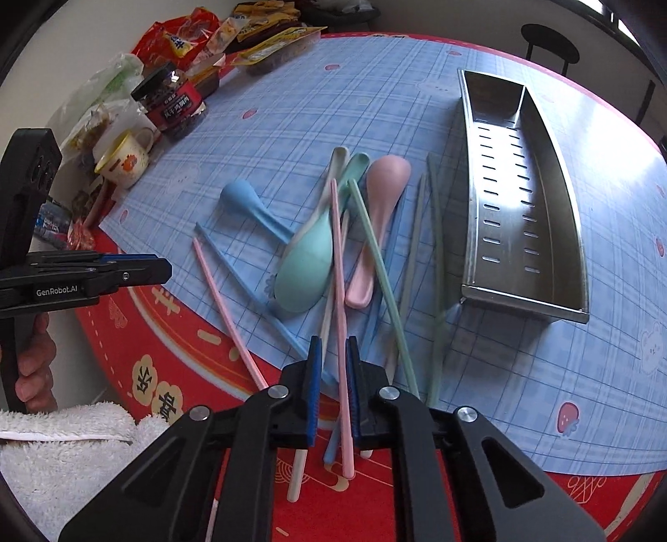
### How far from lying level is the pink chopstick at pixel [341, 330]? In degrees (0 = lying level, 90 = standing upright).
3°

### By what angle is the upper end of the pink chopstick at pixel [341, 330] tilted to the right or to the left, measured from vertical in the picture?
left by 2°

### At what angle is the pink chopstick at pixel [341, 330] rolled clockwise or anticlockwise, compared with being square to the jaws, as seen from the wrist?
anticlockwise by 3°

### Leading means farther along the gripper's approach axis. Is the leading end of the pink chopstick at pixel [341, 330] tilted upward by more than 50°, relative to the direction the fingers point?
yes

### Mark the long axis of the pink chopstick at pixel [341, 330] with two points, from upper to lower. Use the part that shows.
[334, 178] and [347, 479]

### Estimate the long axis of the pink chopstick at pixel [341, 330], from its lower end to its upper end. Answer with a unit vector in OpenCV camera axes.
[-0.04, -0.95, 0.32]

